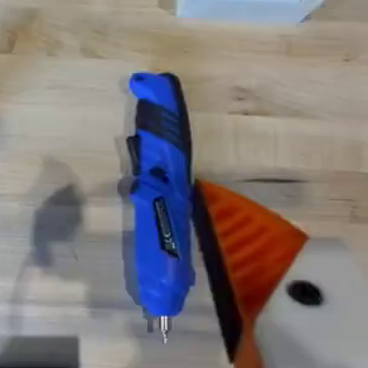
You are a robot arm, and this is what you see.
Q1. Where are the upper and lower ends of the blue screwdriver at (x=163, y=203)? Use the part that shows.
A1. (x=161, y=71) and (x=165, y=342)

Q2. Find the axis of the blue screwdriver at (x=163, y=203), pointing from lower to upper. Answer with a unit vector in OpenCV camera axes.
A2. x=-0.02, y=-0.99, z=0.10

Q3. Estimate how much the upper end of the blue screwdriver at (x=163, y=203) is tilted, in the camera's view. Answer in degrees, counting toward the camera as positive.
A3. -4

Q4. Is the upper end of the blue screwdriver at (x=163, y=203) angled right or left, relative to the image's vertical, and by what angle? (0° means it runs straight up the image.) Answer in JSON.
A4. {"direction": "left", "degrees": 1}

